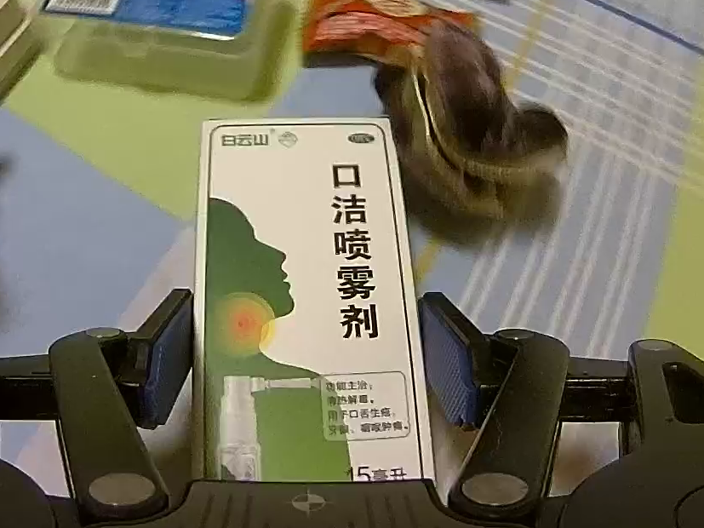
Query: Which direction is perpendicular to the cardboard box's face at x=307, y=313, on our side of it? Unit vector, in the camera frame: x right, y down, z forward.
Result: (0.04, -0.46, -0.89)
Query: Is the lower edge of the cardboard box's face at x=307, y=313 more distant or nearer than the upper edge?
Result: nearer
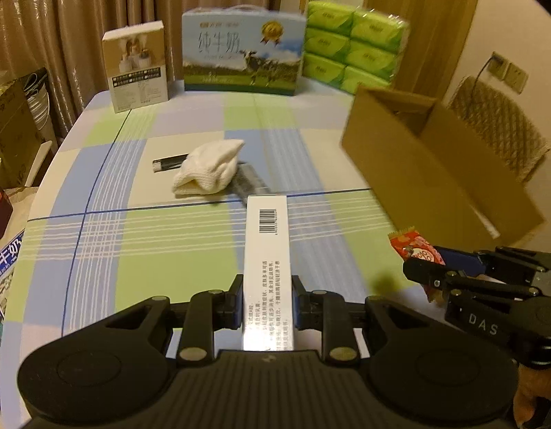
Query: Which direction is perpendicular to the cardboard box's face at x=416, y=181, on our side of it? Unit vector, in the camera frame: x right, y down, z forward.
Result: (-0.96, 0.17, -0.23)
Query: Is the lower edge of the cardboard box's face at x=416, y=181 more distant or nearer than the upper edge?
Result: more distant
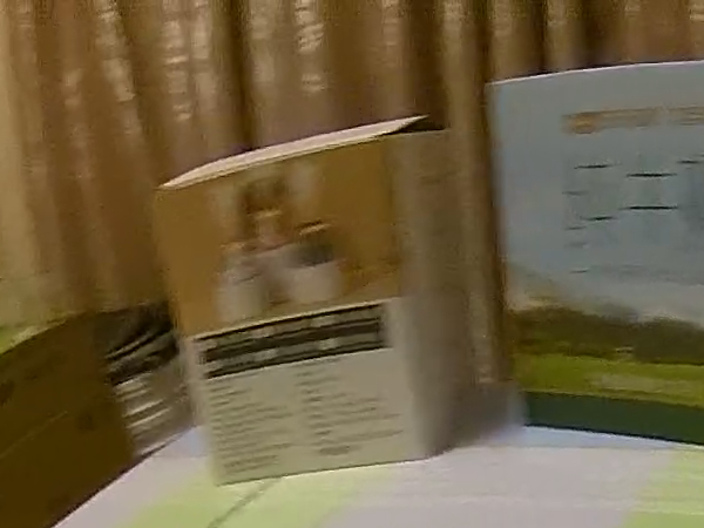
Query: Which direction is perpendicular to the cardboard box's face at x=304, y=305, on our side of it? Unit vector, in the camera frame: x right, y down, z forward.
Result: (-0.32, 0.16, -0.93)
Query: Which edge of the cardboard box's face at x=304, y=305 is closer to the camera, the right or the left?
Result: right
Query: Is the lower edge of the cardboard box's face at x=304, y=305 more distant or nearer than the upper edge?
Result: more distant
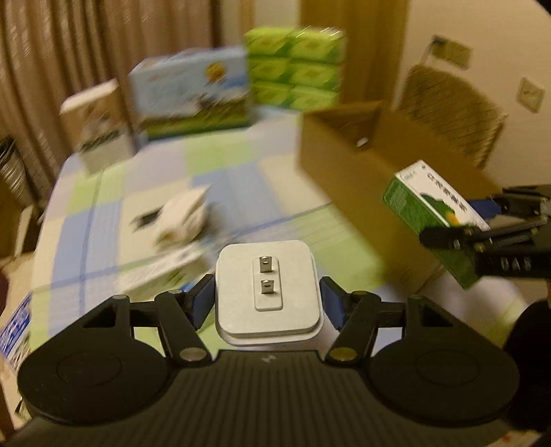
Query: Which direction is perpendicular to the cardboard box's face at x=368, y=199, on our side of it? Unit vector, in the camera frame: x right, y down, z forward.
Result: (-0.89, 0.36, -0.29)
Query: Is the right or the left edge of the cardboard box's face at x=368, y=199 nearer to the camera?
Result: right
